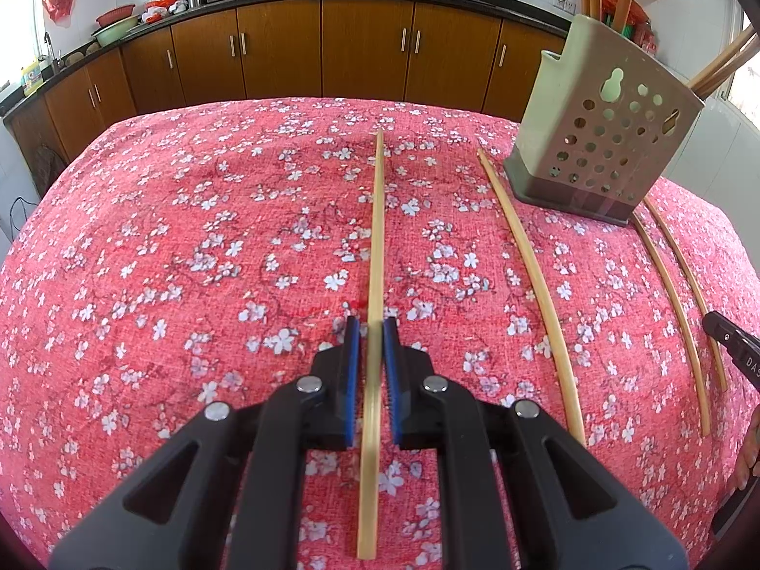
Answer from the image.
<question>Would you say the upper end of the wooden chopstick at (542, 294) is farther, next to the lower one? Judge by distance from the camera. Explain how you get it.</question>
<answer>Ends: upper (477, 149); lower (579, 446)
Axis, lower to upper (right, down, forward): (-0.05, -0.84, 0.53)
Result: Yes.</answer>
